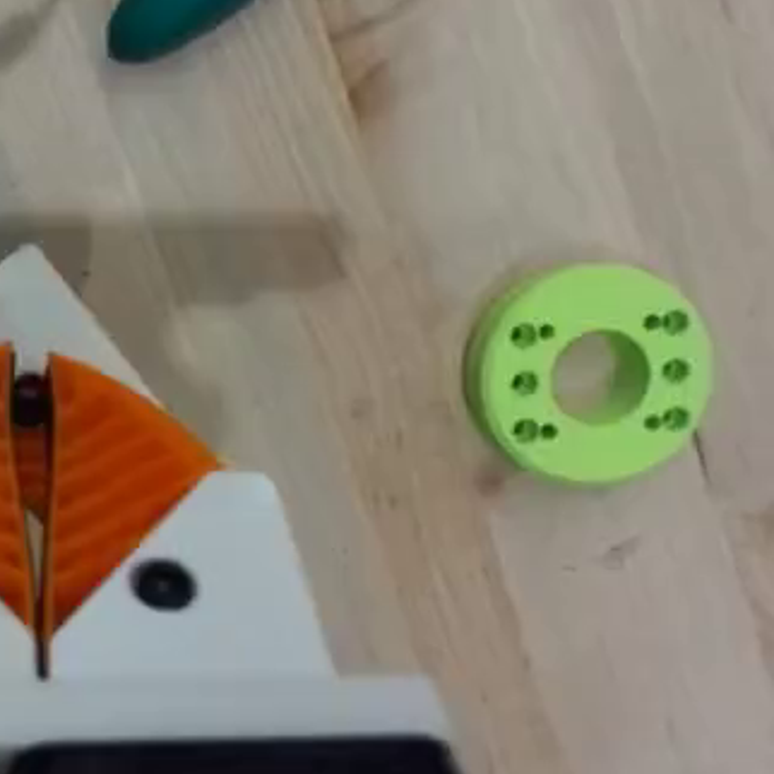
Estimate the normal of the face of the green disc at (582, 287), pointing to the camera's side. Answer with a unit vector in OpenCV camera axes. (0.35, 0.15, -0.93)
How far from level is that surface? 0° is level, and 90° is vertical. 1 deg
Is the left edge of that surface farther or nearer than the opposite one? nearer
